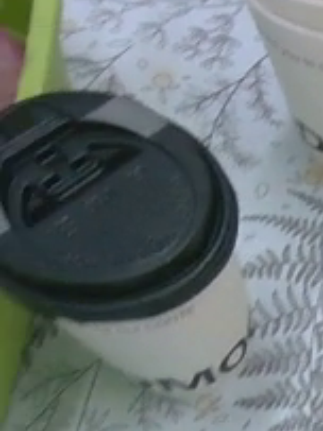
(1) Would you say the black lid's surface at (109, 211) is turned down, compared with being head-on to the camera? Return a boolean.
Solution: False
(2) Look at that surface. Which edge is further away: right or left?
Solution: Left
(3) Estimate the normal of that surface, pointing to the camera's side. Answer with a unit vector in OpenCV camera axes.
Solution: (-0.23, -0.57, -0.79)
